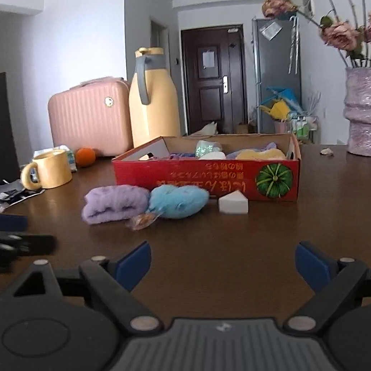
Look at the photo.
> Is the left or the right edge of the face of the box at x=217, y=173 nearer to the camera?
Right
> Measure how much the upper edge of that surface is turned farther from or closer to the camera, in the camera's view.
Closer by 22 deg
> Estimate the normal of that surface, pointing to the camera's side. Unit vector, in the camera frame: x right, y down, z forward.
[-0.31, 0.40, -0.86]
